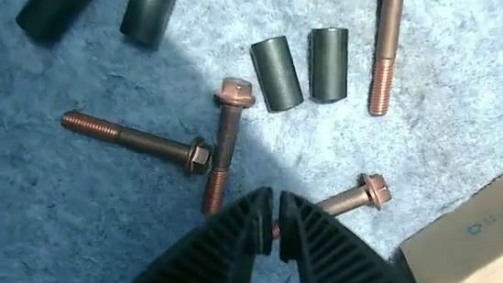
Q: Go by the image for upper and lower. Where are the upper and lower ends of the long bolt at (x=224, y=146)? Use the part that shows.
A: (x=239, y=79) and (x=209, y=215)
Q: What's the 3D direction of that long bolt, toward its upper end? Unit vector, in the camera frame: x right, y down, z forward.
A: x=0.22, y=-0.90, z=-0.37
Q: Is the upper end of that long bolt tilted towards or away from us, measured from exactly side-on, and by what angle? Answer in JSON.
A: {"direction": "towards", "degrees": 24}
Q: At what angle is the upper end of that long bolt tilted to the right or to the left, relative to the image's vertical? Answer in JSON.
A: {"direction": "right", "degrees": 13}
